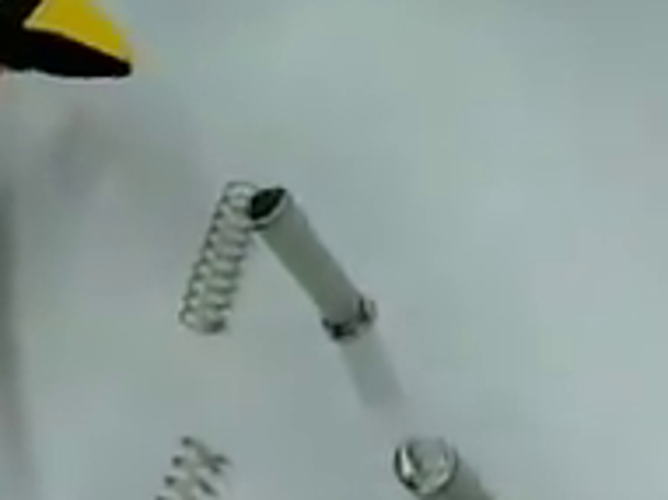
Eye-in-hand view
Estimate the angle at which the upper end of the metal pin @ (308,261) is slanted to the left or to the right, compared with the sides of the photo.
To the left by 36°.
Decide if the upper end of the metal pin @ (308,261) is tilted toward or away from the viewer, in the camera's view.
Toward the viewer.
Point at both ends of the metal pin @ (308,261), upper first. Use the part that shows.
(257,190) and (361,332)
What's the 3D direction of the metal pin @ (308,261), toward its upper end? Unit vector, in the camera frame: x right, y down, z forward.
x=-0.39, y=-0.56, z=-0.74
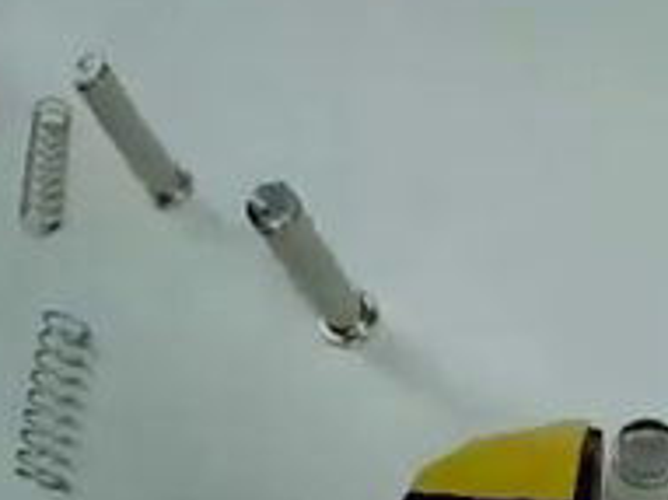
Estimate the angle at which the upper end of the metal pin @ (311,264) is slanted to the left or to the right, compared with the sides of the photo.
To the left by 34°.
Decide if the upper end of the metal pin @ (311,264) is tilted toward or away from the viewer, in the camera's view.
Toward the viewer.
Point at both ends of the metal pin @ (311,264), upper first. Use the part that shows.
(260,186) and (364,339)
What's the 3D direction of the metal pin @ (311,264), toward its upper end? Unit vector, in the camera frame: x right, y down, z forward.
x=-0.30, y=-0.48, z=-0.82
